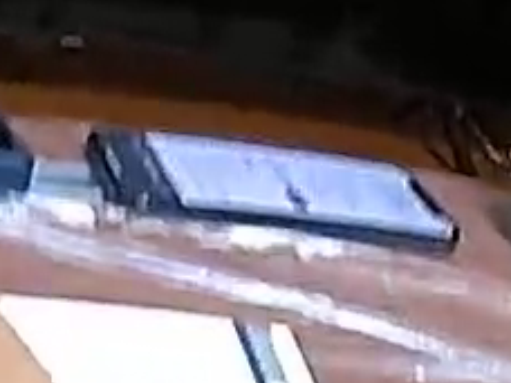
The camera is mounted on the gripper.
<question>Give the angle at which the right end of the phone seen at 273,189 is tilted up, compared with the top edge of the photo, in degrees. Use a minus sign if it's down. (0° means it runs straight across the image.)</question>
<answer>-9</answer>
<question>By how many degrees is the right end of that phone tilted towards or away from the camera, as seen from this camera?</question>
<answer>20 degrees away</answer>
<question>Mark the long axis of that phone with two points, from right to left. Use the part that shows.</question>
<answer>460,221 and 85,165</answer>
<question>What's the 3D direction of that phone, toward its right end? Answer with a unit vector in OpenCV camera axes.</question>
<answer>(0.94, 0.15, 0.32)</answer>
